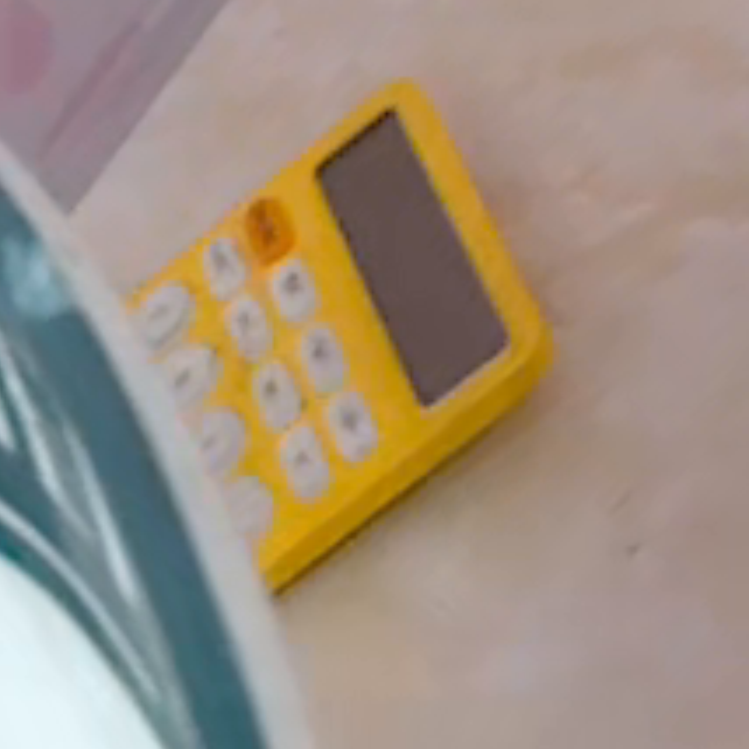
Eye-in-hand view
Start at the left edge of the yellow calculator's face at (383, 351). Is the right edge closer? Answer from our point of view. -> Yes
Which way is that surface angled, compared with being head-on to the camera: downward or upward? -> Up
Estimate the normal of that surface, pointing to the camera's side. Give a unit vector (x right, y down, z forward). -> [-0.50, -0.53, -0.68]
